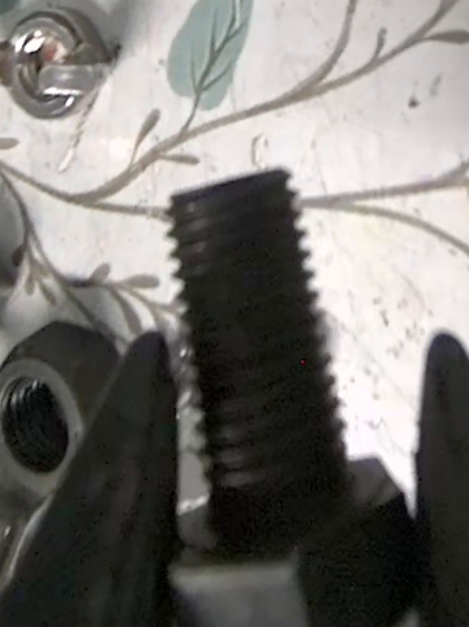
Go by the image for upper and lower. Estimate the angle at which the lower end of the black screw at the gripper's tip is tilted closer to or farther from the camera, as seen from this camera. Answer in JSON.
{"direction": "closer", "degrees": 6}

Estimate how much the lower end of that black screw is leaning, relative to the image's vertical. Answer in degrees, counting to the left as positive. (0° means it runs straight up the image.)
-7

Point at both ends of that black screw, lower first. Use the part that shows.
(x=281, y=547) and (x=234, y=178)

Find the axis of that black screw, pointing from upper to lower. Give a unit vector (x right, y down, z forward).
x=0.15, y=0.98, z=-0.13

